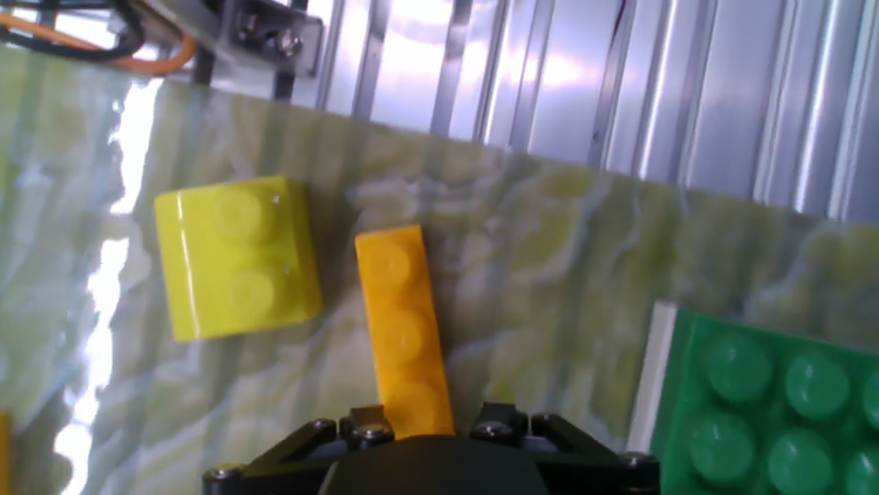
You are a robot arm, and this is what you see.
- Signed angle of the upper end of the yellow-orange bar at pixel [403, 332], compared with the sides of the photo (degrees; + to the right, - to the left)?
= -11
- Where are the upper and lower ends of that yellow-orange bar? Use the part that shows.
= [384, 230] and [423, 440]
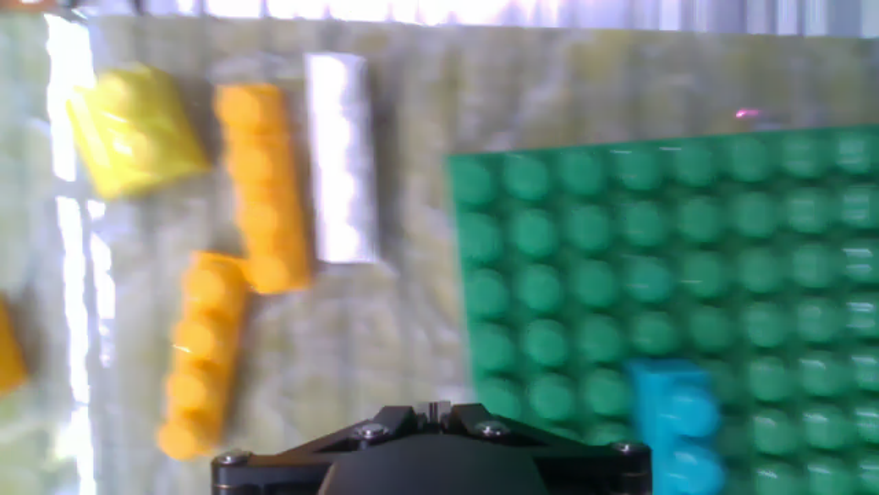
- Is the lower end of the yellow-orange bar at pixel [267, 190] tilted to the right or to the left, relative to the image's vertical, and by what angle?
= 11 degrees right
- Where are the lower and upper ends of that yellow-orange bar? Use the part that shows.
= [286, 291] and [247, 83]
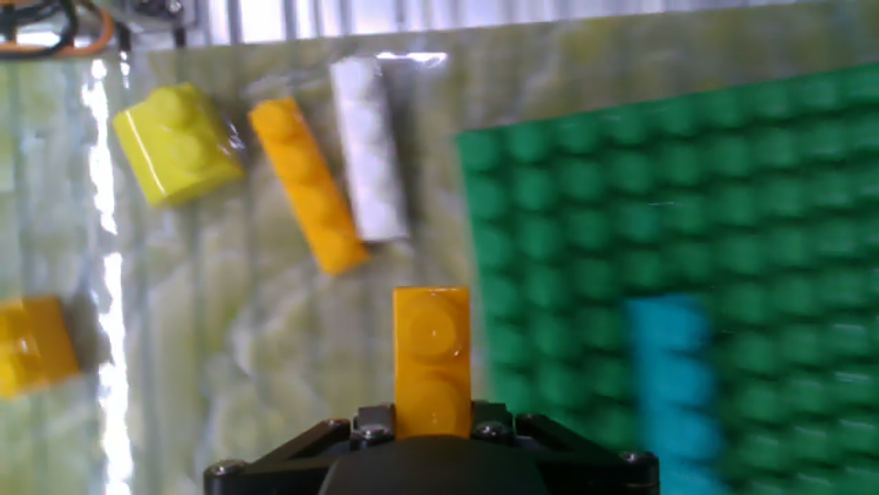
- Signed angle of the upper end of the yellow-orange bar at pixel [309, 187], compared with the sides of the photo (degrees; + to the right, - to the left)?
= -26
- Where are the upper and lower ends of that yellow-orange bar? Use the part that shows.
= [267, 101] and [348, 268]
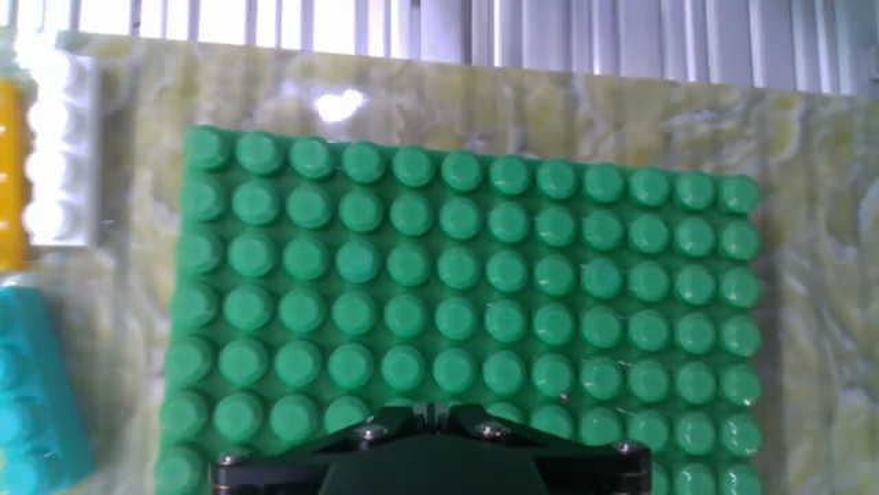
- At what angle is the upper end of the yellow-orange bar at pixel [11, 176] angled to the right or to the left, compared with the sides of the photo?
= 1 degree left
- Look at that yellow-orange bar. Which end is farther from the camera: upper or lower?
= upper
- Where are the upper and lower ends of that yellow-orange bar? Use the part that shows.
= [11, 81] and [12, 270]
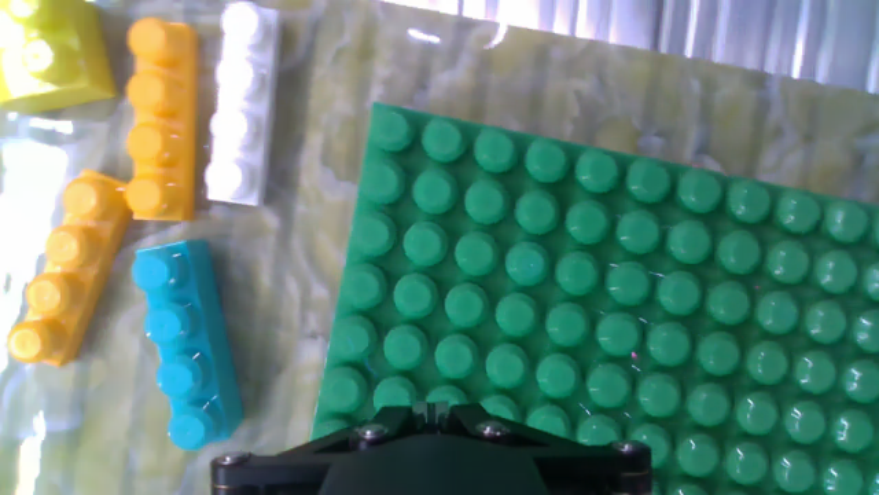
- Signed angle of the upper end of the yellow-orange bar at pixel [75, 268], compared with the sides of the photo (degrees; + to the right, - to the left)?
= 19
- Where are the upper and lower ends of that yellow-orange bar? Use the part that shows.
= [107, 176] and [42, 365]
